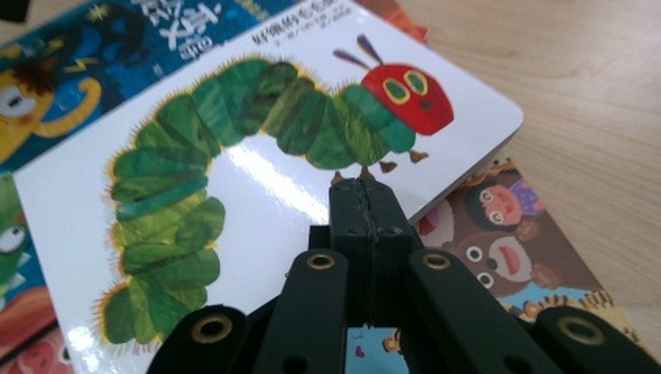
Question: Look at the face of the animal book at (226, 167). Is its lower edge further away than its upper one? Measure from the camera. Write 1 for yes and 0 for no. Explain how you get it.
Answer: Normal (right, down, forward): [-0.12, -0.47, -0.87]
Result: 0

